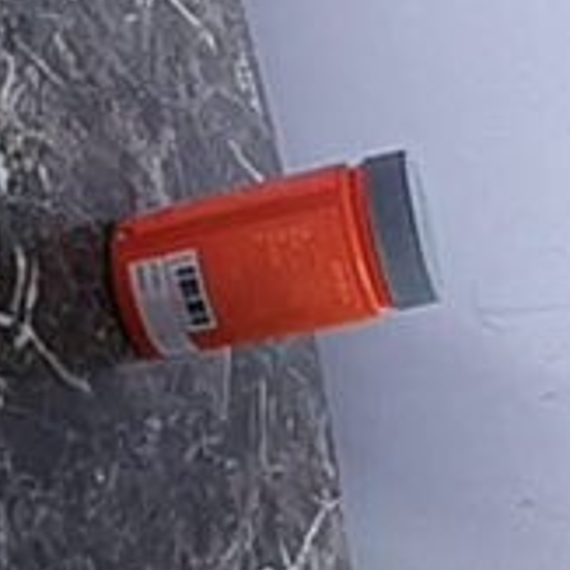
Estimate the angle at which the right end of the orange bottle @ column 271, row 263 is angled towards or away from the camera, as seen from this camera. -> 12 degrees towards
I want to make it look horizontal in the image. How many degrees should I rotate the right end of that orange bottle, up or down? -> Turn it 12 degrees down
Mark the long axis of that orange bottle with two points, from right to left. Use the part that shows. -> column 427, row 229 and column 115, row 297
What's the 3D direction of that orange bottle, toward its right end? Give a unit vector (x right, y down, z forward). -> (0.96, -0.20, -0.20)
